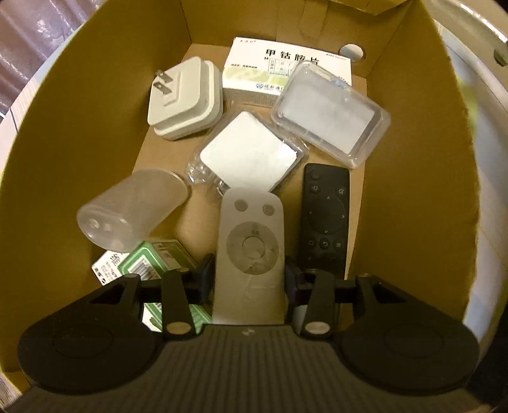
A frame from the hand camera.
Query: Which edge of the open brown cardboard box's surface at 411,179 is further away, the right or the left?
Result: the left edge
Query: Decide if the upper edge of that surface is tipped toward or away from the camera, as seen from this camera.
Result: away from the camera
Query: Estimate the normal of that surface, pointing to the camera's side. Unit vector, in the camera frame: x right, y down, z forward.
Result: x=-0.98, y=-0.22, z=0.00
